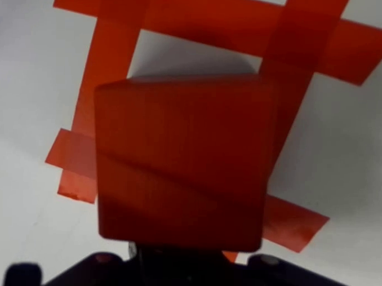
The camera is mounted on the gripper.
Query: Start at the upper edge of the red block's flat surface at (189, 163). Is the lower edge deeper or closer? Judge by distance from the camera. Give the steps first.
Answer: Normal (right, down, forward): [-0.04, 0.25, -0.97]
Result: Deeper.
